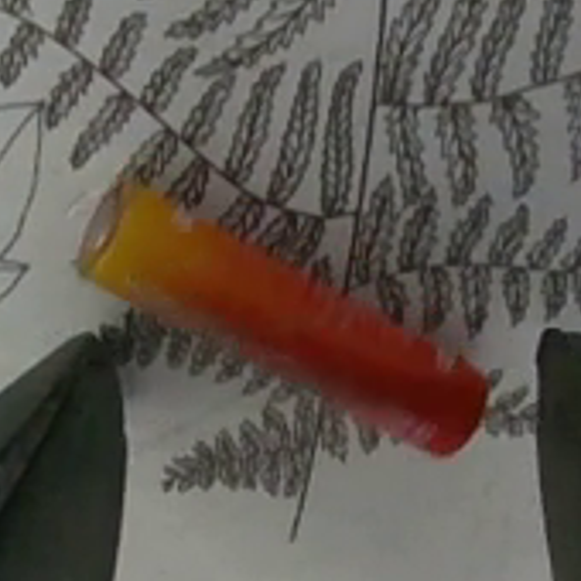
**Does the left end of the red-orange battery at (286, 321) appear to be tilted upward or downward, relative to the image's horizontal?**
Up

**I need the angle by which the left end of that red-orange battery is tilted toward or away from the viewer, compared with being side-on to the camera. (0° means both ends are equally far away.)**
Toward by 21°

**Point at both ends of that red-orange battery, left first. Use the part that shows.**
(94, 218) and (480, 424)

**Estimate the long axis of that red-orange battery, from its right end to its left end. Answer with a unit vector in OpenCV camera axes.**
x=-0.82, y=-0.45, z=-0.35

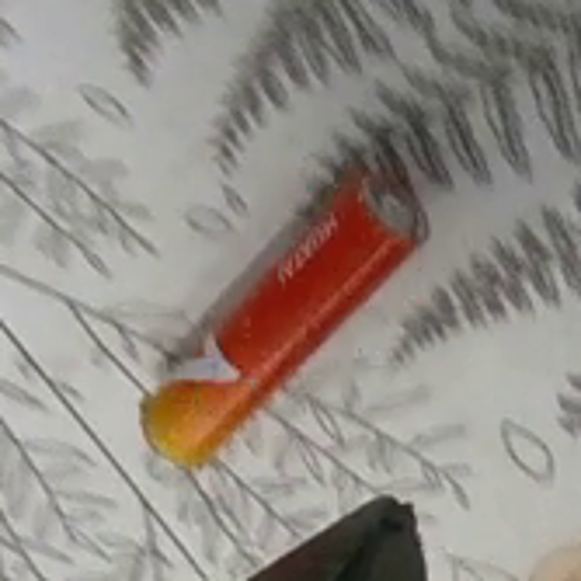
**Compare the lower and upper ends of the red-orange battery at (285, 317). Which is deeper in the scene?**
Lower

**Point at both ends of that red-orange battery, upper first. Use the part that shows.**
(407, 187) and (159, 452)

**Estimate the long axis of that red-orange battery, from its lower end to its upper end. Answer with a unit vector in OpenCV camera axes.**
x=0.56, y=-0.63, z=-0.53

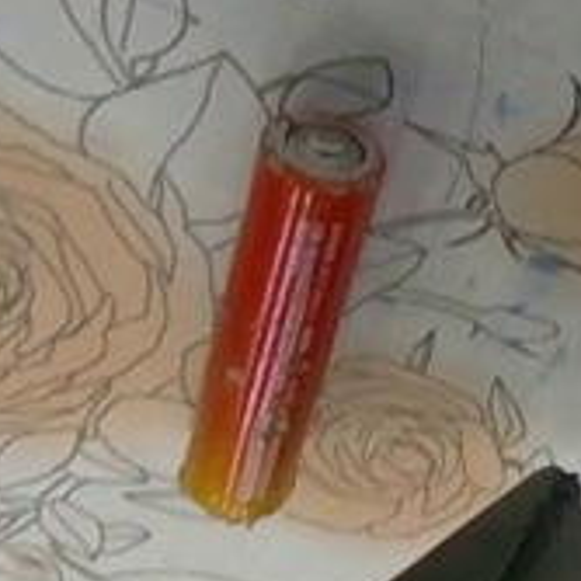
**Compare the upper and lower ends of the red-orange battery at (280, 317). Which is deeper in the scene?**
Lower

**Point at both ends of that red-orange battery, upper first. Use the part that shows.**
(331, 118) and (228, 520)

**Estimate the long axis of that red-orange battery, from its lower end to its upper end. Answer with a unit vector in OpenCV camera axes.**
x=0.19, y=-0.78, z=-0.60

